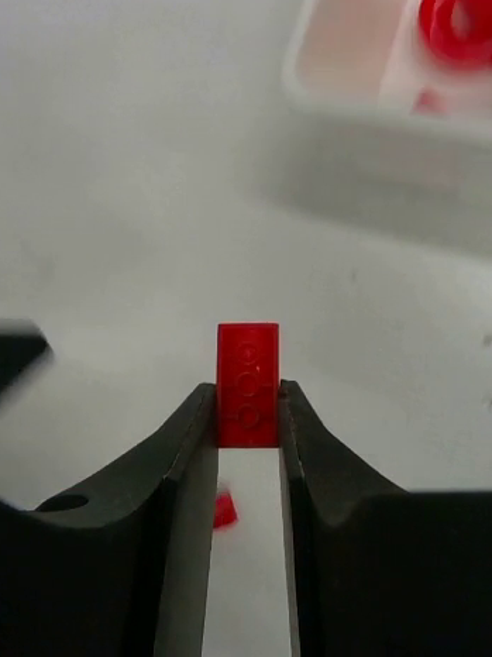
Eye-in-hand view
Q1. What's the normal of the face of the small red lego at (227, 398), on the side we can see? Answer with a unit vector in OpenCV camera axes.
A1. (0.08, -0.16, -0.98)

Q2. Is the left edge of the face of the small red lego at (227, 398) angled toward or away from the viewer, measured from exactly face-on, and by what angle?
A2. Toward by 3°

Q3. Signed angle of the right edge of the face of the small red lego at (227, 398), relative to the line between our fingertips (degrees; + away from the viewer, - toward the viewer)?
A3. 8

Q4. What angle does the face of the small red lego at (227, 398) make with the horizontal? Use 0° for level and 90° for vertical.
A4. 25°

